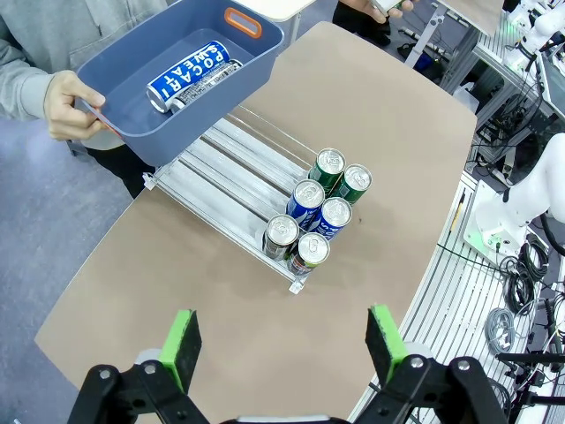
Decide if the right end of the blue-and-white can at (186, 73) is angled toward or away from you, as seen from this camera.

Away from me

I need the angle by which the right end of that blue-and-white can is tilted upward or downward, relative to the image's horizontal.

Upward by 36 degrees

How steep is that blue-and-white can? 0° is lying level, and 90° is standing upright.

2 degrees

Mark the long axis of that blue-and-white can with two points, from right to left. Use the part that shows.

(224, 46) and (149, 101)

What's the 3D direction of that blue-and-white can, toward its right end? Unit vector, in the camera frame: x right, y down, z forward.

x=0.62, y=-0.71, z=0.34

